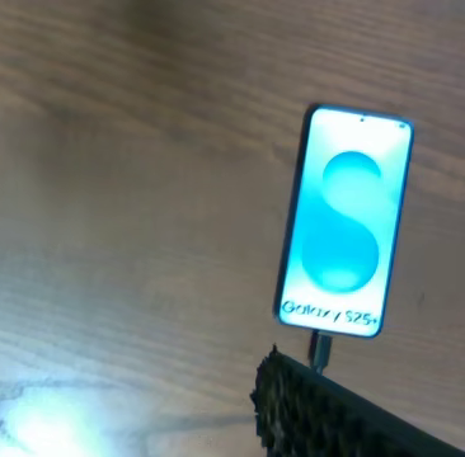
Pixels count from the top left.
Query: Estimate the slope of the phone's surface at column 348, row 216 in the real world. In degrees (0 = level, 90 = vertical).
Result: 3°
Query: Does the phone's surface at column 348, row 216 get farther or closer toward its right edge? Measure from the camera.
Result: farther
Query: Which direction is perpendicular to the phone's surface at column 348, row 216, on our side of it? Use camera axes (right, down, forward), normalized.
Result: [0.34, 0.01, -0.94]
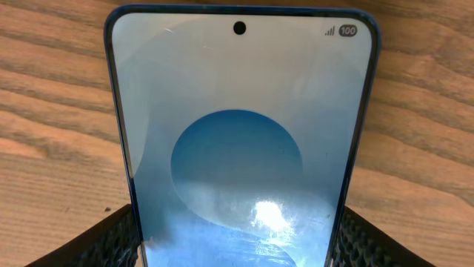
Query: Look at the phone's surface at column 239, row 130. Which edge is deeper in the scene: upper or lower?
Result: the lower edge
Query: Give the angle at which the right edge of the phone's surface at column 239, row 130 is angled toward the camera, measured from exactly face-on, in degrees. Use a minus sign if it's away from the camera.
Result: 2
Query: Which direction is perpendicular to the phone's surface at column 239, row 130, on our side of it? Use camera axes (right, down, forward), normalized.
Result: [-0.05, 0.35, -0.94]
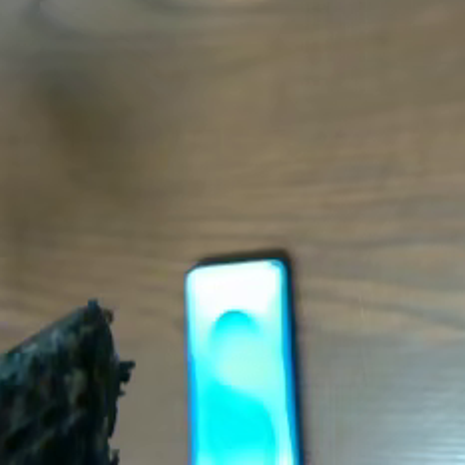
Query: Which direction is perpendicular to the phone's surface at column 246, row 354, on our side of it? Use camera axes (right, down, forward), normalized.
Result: [-0.62, 0.02, -0.78]
